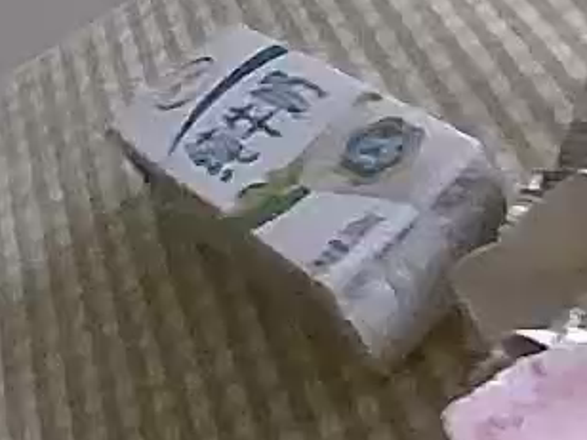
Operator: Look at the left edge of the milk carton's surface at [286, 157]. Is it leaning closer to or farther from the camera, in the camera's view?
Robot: Farther from the camera.
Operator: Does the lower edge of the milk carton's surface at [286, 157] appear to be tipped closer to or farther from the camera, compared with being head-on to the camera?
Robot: Closer to the camera.
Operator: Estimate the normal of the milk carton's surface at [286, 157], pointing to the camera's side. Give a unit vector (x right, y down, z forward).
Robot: x=-0.39, y=-0.65, z=-0.65
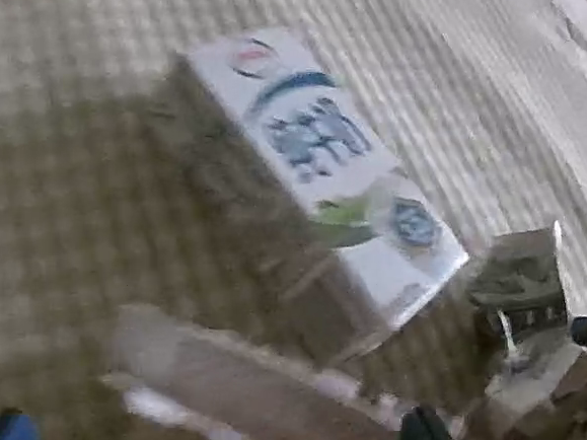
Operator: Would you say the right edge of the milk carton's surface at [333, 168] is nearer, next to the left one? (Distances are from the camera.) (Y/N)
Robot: N
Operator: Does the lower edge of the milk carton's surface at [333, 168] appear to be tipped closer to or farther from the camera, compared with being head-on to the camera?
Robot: Closer to the camera.
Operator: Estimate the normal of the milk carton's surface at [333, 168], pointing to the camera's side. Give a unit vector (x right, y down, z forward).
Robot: x=0.46, y=-0.48, z=-0.75
